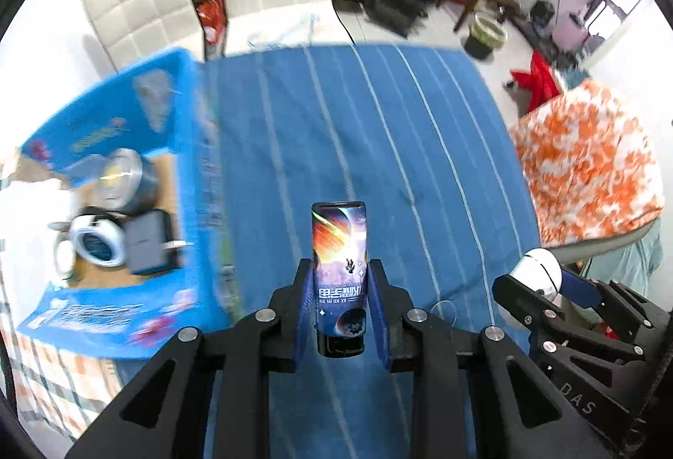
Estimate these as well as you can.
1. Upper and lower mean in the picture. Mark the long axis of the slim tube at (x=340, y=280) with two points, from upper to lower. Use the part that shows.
(x=338, y=201) and (x=342, y=358)
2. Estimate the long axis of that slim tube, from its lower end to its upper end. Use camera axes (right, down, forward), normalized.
(-0.03, -1.00, -0.07)
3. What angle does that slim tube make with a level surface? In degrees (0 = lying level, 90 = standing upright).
11 deg.
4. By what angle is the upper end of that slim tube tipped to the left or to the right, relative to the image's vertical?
2 deg to the left.
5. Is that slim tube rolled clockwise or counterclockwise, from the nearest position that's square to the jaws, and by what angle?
2 deg counterclockwise.
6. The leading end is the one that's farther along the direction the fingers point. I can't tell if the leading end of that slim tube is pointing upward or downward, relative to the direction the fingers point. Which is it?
Upward.
